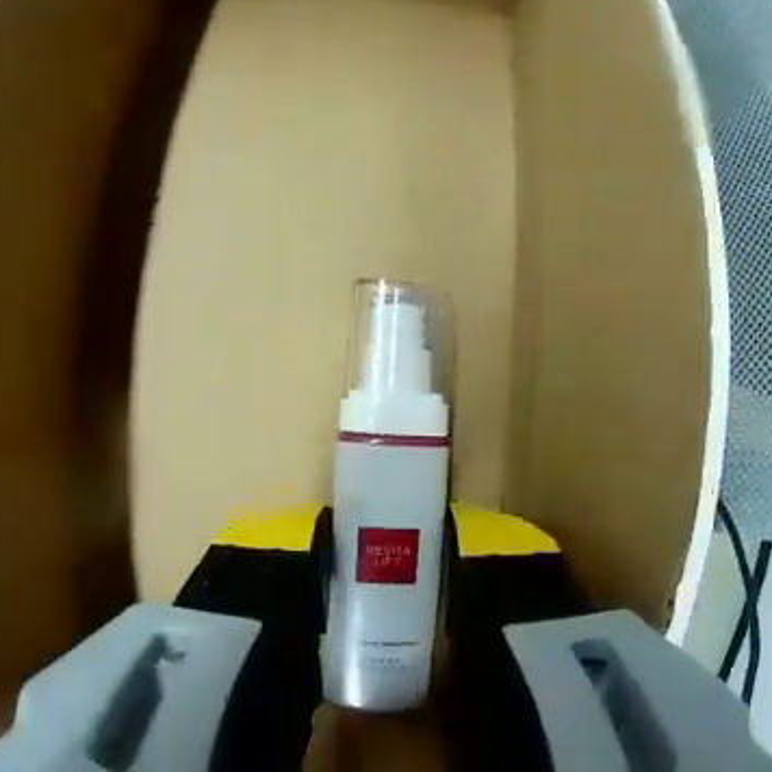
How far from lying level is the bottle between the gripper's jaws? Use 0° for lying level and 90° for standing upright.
13 degrees
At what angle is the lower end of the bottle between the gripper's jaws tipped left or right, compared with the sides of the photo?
left by 2 degrees
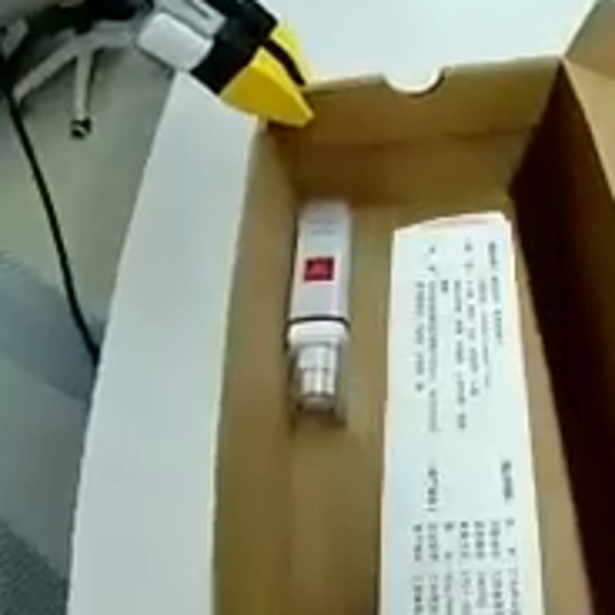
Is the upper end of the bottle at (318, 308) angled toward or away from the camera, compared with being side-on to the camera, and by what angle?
away from the camera by 33 degrees
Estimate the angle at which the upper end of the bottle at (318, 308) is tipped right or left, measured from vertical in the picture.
right by 3 degrees
